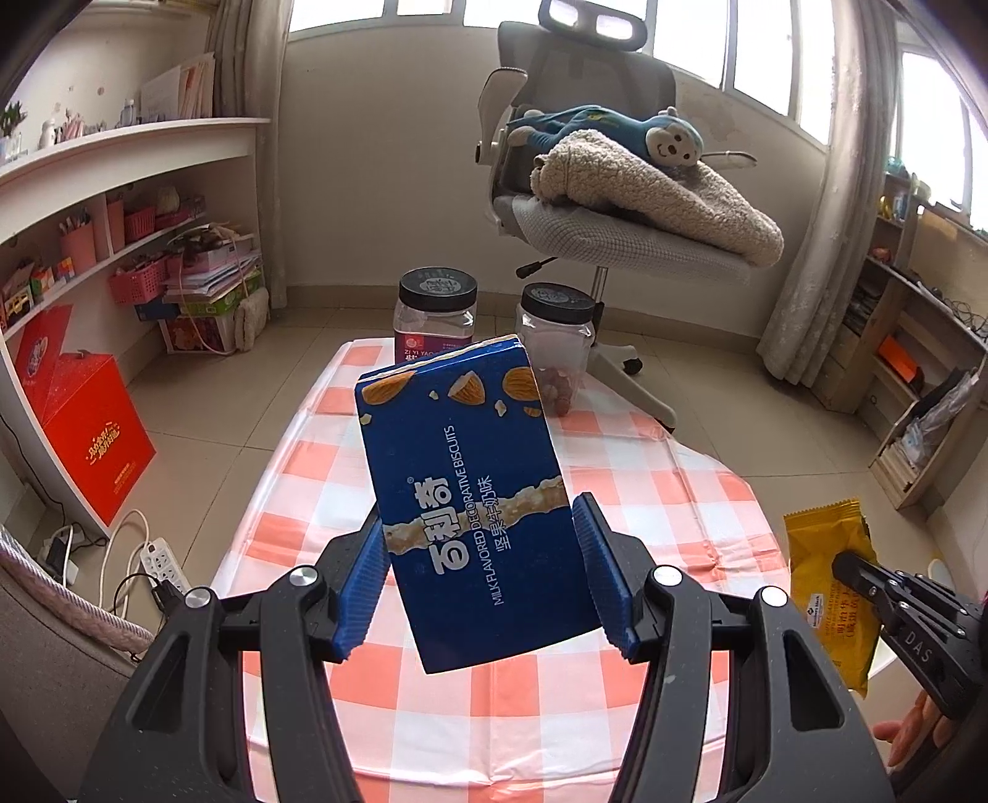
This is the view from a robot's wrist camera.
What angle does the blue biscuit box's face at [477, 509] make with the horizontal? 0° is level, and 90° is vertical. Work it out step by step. Normal (right, down, forward): (0.03, -0.18, -0.98)
Up: (0.11, -0.79, -0.61)
Result: 42°.
